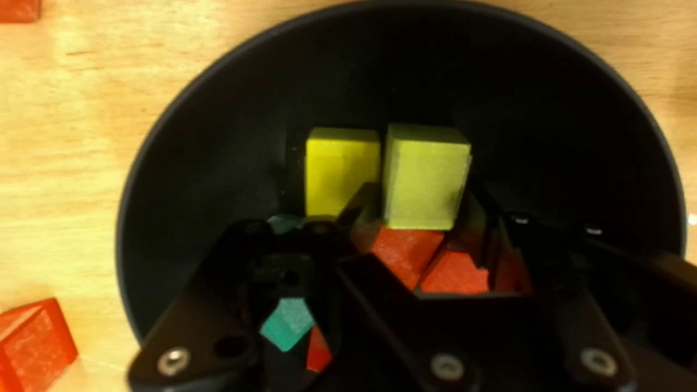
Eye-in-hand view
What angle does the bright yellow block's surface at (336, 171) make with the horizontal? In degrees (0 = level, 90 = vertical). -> 9 degrees
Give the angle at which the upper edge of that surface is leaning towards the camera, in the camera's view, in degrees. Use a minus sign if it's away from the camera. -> 21
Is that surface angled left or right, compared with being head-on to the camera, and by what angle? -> 4 degrees right
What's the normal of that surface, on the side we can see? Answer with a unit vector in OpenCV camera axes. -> (0.09, 0.41, -0.91)
